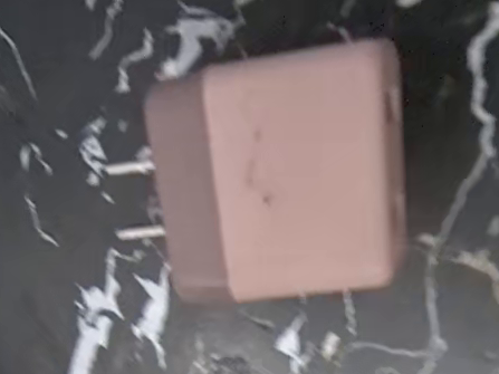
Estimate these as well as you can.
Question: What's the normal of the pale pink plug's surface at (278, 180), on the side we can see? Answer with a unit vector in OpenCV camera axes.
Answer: (-0.29, 0.13, -0.95)

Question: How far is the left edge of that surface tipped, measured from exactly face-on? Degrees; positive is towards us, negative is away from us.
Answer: -15

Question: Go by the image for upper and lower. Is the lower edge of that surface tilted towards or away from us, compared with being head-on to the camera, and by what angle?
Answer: 7° away.

